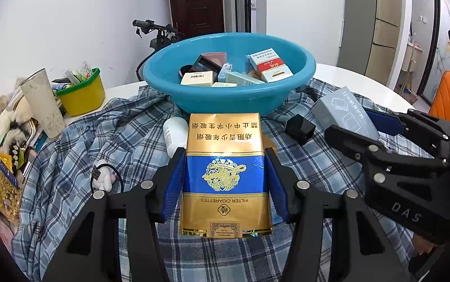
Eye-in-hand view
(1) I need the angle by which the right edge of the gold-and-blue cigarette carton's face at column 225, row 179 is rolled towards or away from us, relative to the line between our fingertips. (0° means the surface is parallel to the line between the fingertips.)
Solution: towards by 1 degree
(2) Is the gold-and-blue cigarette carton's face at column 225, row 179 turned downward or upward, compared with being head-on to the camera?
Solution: up
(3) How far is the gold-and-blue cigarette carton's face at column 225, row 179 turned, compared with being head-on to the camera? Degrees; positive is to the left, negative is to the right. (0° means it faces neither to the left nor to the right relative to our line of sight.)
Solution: 0
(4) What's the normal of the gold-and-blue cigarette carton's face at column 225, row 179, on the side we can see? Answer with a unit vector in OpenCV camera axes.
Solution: x=-0.01, y=-0.41, z=-0.91
